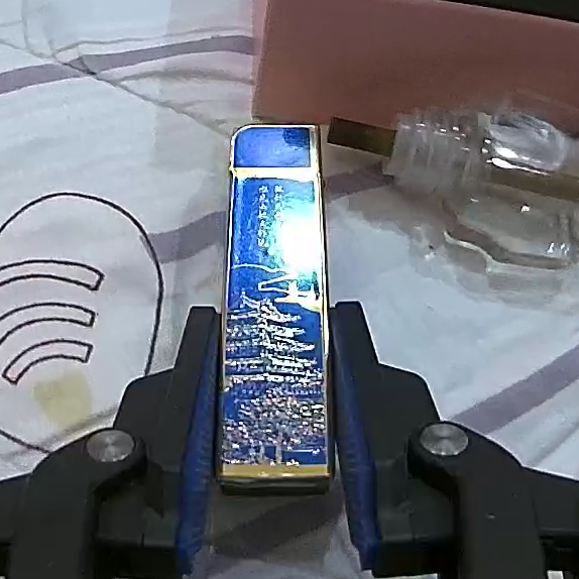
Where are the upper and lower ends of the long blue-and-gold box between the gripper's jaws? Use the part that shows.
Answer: (283, 125) and (273, 494)
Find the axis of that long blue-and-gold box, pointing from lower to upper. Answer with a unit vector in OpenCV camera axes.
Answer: (0.01, -0.86, 0.52)
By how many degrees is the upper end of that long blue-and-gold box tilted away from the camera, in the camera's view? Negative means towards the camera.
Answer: 32
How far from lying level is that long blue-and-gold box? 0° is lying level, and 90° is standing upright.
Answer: 4 deg
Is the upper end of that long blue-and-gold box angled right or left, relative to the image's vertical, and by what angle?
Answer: 2 deg right
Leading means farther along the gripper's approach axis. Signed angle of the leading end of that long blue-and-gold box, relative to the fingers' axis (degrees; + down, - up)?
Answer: -32
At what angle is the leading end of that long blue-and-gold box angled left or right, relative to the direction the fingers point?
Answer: 3 deg right
